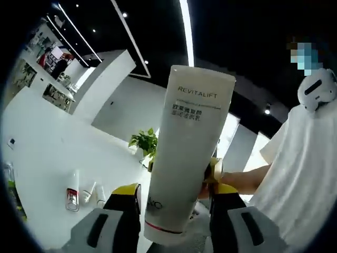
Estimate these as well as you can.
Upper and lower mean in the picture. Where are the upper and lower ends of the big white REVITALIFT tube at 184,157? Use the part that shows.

199,67 and 162,244

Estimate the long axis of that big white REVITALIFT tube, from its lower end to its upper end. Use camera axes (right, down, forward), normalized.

x=0.17, y=-0.98, z=-0.04

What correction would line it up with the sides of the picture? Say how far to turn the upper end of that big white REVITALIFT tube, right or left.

Turn it left by 12 degrees.

